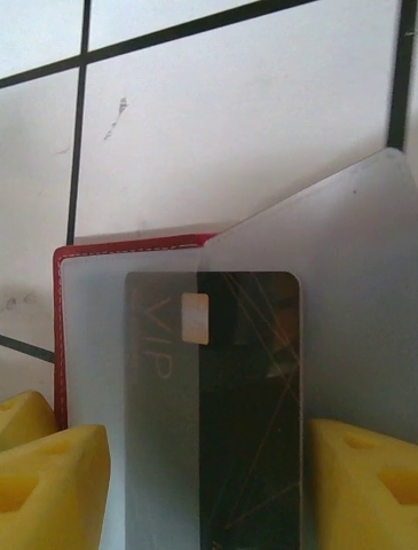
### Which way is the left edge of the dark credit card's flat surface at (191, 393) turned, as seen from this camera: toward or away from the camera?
Away from the camera.

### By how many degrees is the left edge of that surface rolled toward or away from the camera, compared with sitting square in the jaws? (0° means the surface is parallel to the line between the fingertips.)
Away from the camera by 49°.

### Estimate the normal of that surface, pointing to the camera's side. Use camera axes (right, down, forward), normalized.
[-0.74, 0.02, -0.67]

